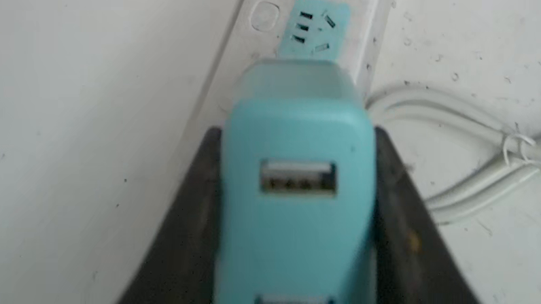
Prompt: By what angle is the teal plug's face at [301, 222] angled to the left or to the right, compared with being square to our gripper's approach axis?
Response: 2 degrees to the left.

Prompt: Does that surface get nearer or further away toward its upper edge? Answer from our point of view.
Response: Nearer.

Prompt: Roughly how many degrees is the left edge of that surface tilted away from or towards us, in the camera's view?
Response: 0 degrees.

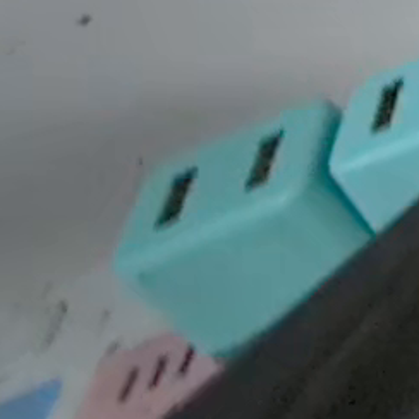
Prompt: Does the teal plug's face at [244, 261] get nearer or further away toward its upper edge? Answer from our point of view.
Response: Nearer.

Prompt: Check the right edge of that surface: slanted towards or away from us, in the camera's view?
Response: Towards us.

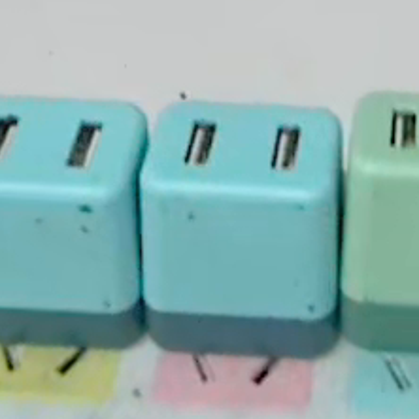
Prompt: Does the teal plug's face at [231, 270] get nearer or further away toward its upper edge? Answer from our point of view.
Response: Nearer.

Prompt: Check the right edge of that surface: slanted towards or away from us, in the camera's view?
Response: Towards us.

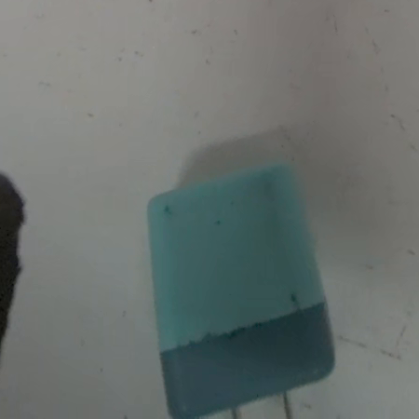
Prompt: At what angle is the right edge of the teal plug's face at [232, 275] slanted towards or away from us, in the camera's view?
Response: 8 degrees towards us.

